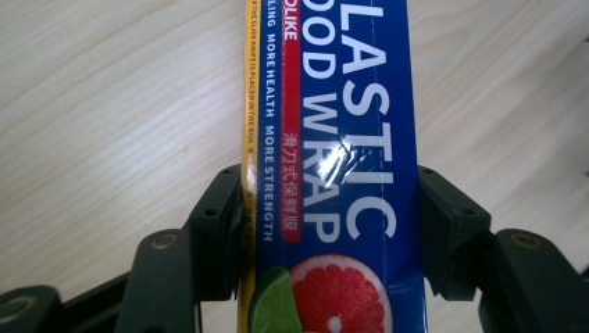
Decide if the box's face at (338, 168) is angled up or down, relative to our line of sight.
up
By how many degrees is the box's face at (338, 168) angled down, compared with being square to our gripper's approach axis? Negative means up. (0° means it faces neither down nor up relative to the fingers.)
-31
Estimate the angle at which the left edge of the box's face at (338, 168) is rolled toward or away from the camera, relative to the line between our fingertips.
5° toward
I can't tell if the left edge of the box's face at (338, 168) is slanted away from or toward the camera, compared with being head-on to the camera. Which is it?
toward
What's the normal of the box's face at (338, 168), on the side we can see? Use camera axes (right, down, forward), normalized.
x=0.09, y=-0.23, z=-0.97
